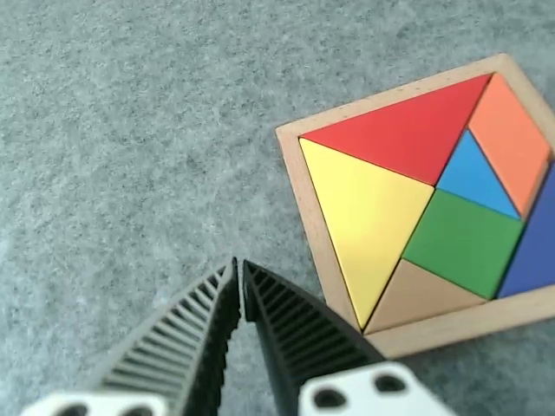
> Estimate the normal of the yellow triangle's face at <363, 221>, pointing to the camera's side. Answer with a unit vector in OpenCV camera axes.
(-0.23, -0.41, -0.89)
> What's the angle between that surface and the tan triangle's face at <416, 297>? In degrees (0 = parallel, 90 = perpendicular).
1°.
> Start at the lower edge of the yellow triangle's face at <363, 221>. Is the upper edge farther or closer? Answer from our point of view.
Farther.
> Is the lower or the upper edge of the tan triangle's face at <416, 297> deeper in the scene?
The upper edge.
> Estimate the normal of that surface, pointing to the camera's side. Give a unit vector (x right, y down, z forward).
(-0.21, -0.40, -0.89)
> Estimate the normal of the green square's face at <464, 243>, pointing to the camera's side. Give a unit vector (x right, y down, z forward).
(-0.21, -0.42, -0.89)
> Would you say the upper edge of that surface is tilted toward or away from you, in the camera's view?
Away from me.
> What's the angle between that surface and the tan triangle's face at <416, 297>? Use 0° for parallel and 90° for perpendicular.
1°.
